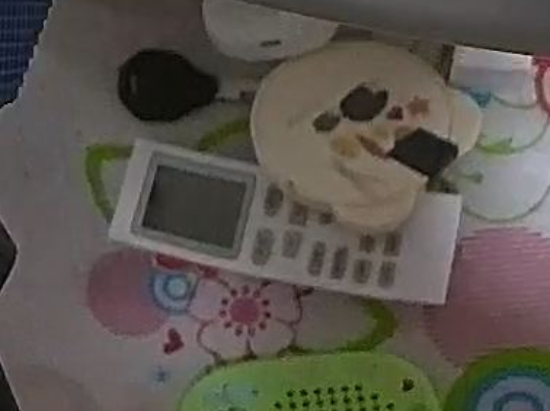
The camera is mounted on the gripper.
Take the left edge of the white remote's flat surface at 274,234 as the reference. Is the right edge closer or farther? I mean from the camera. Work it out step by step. Normal (right, down, forward): (-0.14, -0.09, -0.99)
Result: closer
